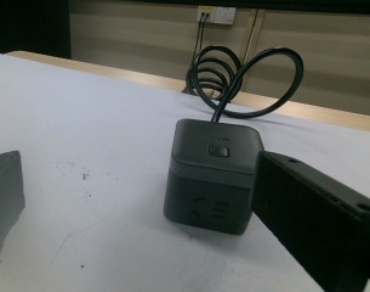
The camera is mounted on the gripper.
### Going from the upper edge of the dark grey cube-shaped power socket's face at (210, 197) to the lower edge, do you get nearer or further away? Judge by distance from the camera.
Further away

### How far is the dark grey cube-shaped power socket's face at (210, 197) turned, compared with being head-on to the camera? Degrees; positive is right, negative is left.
-1

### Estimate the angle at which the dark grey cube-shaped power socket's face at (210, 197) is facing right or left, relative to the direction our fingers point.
17 degrees left

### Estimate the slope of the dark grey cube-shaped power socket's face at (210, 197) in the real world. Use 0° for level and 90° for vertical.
90 degrees

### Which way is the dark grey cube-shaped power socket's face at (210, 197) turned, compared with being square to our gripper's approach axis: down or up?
Down

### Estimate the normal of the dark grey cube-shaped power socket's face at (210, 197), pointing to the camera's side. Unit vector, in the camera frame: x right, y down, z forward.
x=-0.06, y=0.54, z=-0.84

